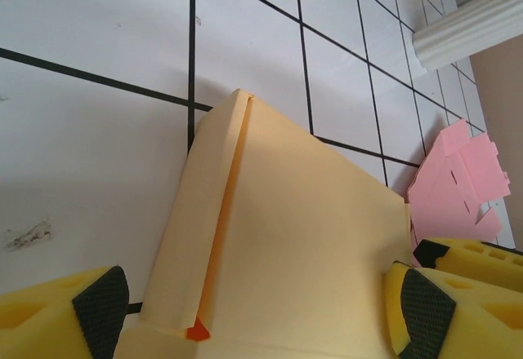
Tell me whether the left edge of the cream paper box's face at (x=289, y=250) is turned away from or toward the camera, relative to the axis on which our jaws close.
toward the camera
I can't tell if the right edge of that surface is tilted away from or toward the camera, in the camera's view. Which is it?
away from the camera
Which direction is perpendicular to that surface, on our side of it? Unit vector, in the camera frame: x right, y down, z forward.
x=0.64, y=-0.25, z=-0.73
